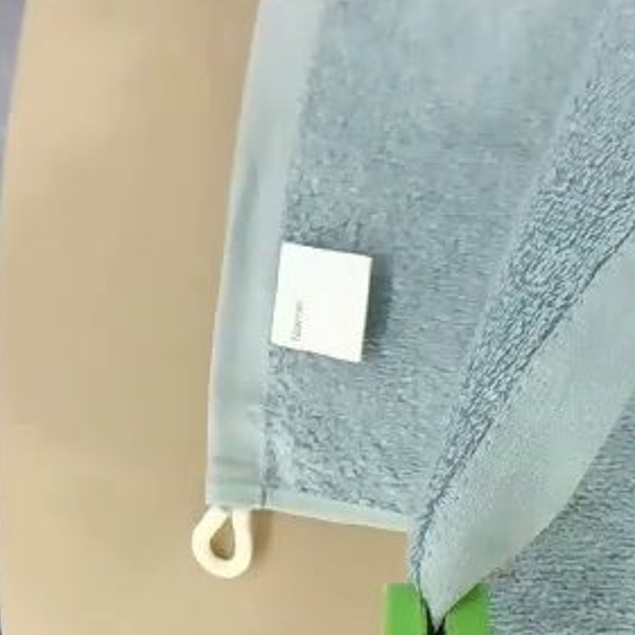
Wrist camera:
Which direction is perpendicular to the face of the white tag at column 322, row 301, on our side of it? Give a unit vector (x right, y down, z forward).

x=-0.39, y=0.17, z=-0.91

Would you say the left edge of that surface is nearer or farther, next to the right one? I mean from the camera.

farther

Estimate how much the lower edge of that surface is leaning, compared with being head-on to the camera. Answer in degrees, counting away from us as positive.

9

